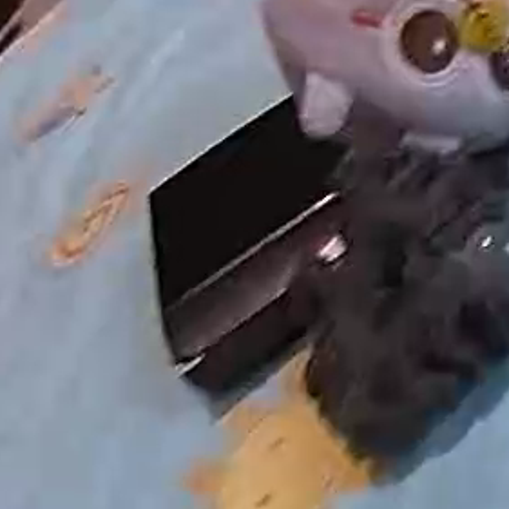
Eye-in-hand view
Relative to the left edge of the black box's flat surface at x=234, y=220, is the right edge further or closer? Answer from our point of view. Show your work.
Normal (right, down, forward): (-0.55, -0.67, -0.50)
Result: Closer.
